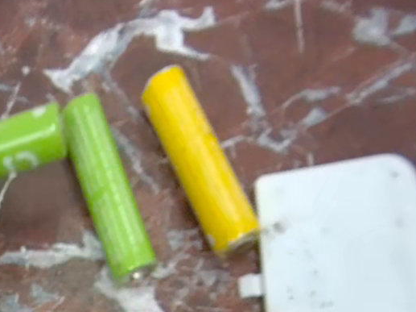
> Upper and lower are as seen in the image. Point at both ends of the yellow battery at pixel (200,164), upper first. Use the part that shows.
(155,74) and (242,249)
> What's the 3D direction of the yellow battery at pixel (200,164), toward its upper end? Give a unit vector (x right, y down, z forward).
(-0.48, -0.79, 0.37)
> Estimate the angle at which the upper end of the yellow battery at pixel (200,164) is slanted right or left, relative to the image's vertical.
26 degrees left
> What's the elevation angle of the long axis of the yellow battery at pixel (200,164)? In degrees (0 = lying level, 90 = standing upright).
1 degree
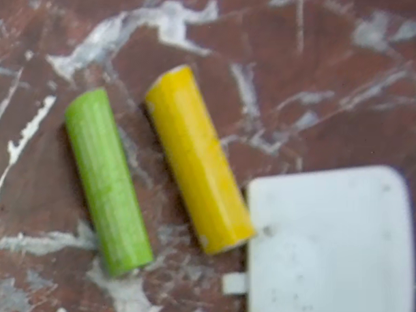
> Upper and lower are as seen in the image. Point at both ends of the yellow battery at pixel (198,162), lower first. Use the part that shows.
(229,248) and (166,72)
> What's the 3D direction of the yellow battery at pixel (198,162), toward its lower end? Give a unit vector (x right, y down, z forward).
(0.40, 0.90, -0.19)
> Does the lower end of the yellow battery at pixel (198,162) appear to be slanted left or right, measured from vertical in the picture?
right
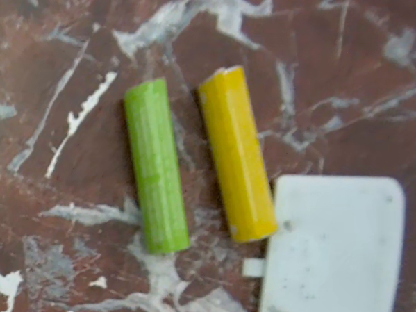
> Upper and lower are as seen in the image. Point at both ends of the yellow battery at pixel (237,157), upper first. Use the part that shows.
(216,71) and (257,241)
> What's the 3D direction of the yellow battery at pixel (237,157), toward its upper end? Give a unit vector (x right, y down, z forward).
(-0.29, -0.96, 0.01)
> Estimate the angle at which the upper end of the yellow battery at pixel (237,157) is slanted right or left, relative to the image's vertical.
13 degrees left
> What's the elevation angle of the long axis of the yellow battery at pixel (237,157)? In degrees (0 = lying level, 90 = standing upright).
0 degrees
